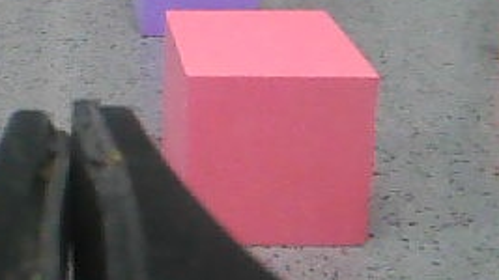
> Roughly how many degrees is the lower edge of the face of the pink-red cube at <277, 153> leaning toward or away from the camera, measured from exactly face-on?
away by 30°
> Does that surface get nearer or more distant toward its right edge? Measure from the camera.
more distant
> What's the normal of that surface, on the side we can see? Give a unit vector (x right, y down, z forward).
(0.15, 0.49, -0.86)
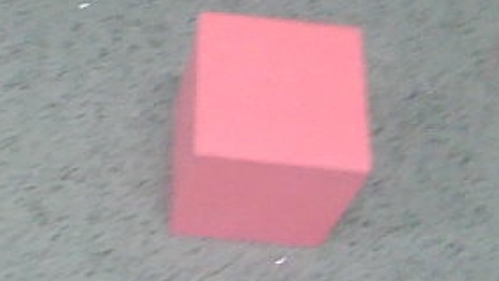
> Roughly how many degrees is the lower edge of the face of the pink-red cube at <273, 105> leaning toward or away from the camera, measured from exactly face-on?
toward by 35°
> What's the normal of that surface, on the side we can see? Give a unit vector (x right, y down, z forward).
(0.20, -0.53, -0.83)
